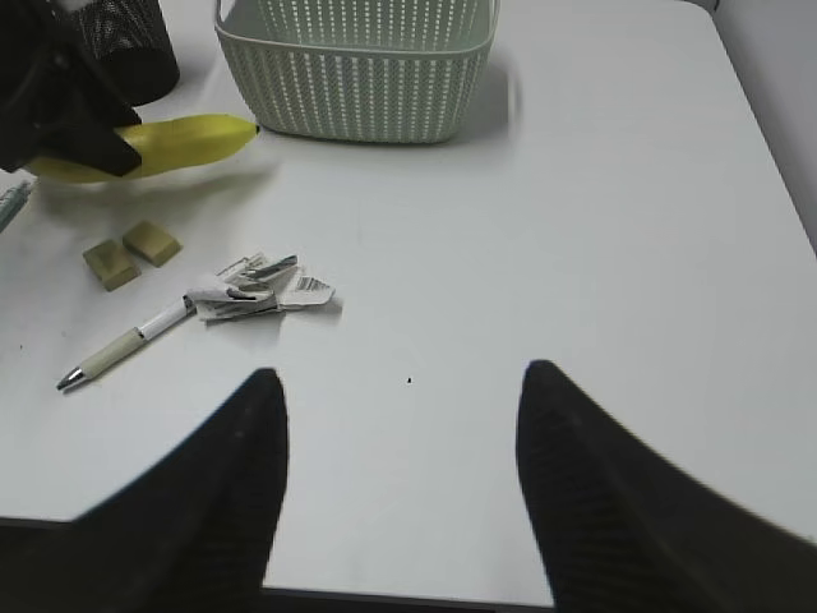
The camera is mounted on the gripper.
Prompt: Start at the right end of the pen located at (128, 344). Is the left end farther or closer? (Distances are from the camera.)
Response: Closer.

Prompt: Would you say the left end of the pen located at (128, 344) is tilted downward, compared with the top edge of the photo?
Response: Yes.

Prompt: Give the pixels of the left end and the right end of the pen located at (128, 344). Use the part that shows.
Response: (58, 390) and (192, 302)

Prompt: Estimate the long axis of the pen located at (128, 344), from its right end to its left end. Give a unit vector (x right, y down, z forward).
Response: [-0.67, 0.56, -0.49]

